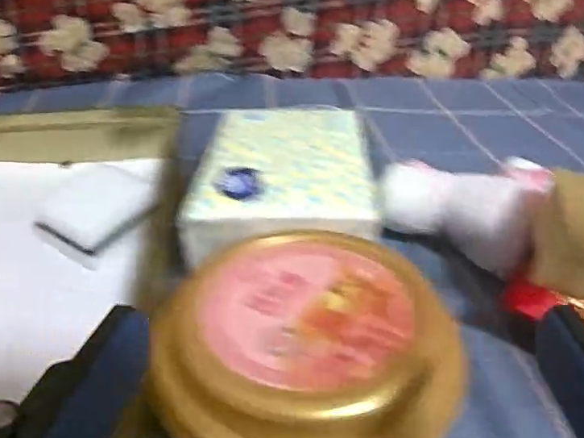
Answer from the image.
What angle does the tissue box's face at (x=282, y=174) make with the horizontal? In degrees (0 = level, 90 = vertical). 2°.
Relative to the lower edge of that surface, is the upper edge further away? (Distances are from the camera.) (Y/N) Y
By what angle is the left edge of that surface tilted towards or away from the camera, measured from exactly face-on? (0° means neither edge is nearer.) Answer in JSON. {"direction": "away", "degrees": 1}
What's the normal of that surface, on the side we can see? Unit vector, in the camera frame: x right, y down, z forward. [0.00, -0.80, -0.60]
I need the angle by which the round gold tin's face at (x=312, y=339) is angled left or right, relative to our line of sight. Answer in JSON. {"direction": "right", "degrees": 2}
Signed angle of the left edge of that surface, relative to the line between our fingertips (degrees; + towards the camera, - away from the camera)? 3
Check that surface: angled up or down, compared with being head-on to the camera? Up.
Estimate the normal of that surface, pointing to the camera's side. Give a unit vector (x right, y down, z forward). [0.01, -0.82, -0.57]
